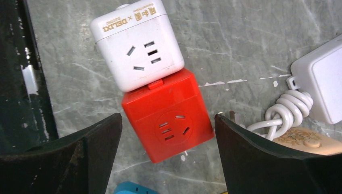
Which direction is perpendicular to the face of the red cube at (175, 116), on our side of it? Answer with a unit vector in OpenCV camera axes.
[0.12, 0.25, -0.96]
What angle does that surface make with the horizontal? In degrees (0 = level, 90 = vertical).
5°.
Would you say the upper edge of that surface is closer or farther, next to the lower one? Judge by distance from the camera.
Closer.
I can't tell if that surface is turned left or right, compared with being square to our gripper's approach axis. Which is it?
Right.
